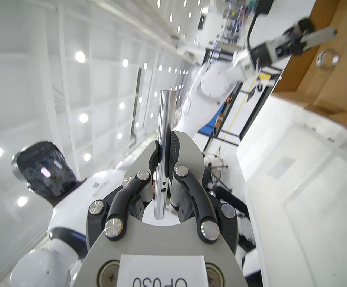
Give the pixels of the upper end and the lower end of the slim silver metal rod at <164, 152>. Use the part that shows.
<168, 90> and <159, 219>
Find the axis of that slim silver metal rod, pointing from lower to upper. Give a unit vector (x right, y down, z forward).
[0.09, -0.95, -0.31]
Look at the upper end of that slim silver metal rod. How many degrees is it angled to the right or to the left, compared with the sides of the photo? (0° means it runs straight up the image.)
Right by 4 degrees
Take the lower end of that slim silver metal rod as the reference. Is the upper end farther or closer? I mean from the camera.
Closer
